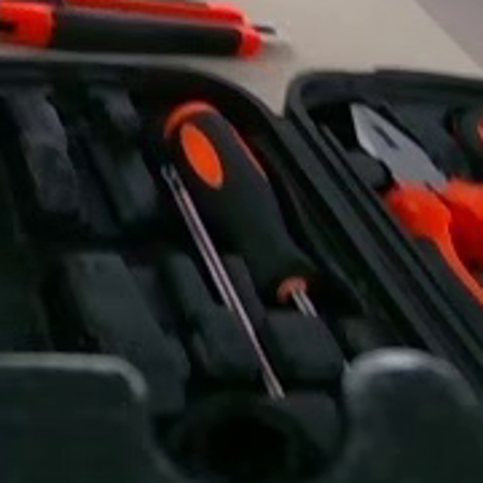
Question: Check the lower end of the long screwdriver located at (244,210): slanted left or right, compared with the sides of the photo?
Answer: right

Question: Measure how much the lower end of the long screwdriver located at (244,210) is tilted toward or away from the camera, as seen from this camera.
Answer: toward the camera by 40°

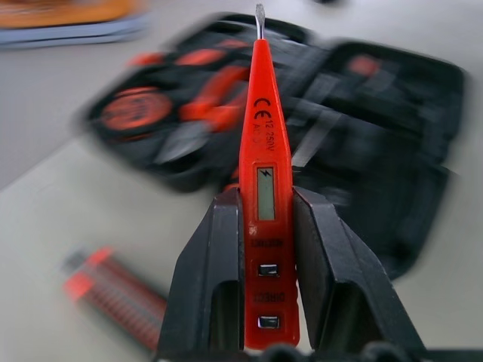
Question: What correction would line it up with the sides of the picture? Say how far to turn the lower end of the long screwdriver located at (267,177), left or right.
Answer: turn it left by 2°

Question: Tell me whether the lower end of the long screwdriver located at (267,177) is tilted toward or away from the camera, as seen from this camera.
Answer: toward the camera

